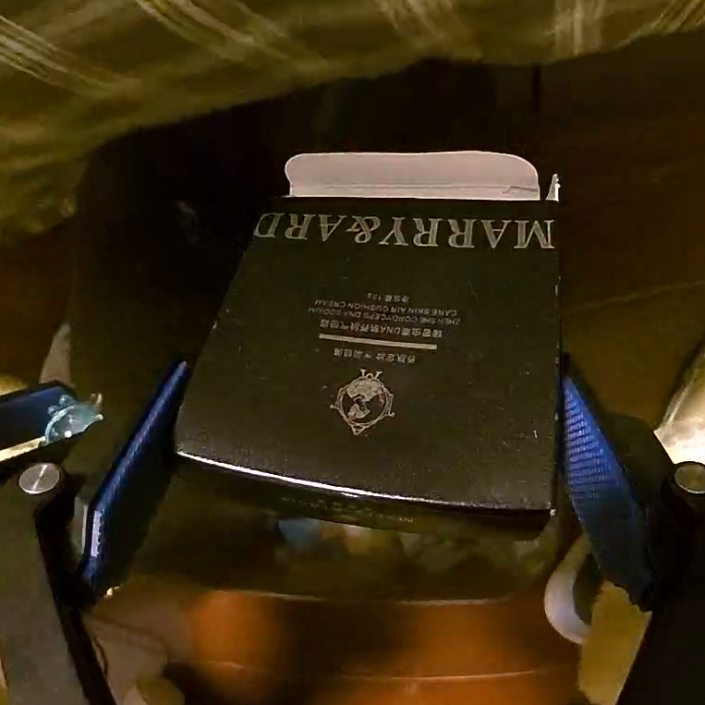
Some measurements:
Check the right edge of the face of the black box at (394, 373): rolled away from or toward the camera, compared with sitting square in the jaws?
Toward the camera
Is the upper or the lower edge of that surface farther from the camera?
The upper edge
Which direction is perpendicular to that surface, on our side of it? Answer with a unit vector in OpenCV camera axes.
x=-0.17, y=-0.46, z=-0.87
